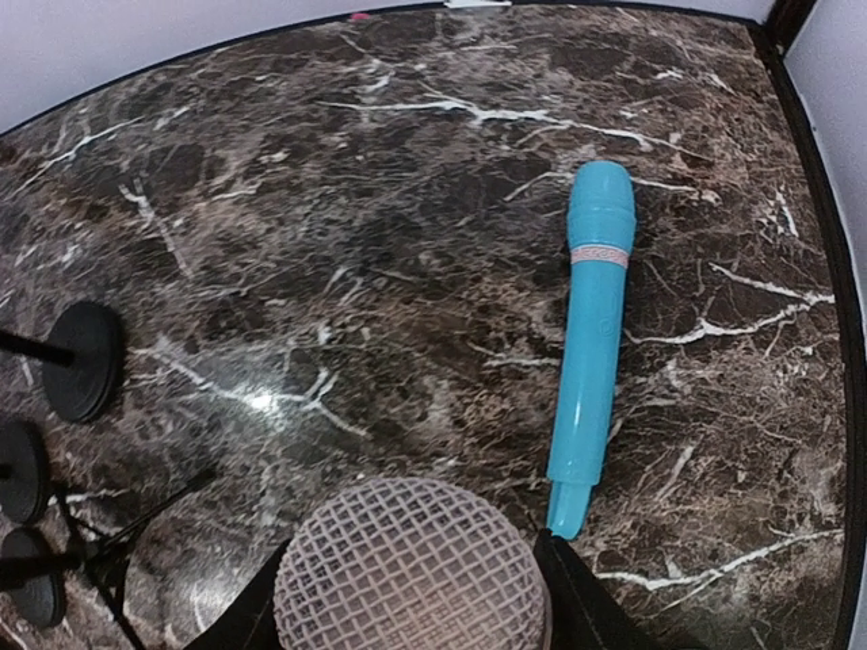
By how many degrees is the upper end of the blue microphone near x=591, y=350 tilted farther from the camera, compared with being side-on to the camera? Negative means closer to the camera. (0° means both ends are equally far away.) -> 7
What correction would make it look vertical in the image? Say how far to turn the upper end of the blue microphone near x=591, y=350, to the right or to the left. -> Turn it left by 6°.
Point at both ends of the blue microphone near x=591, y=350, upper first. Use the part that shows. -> x=601, y=161 and x=562, y=537
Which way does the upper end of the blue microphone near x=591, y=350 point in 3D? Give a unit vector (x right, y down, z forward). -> [0.14, -0.98, 0.12]
